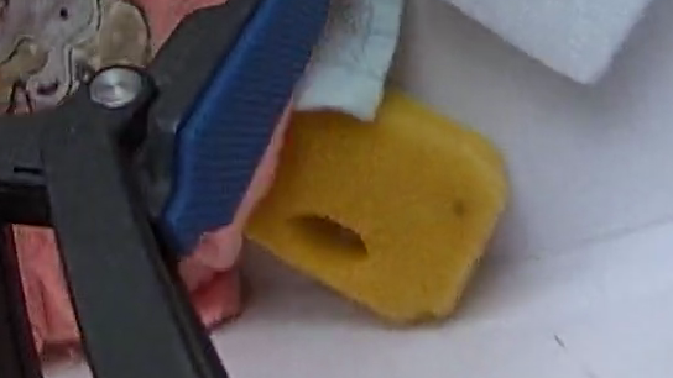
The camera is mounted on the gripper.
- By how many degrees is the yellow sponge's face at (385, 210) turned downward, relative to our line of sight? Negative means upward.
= 23
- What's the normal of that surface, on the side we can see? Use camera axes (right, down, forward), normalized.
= (-0.31, 0.35, -0.88)
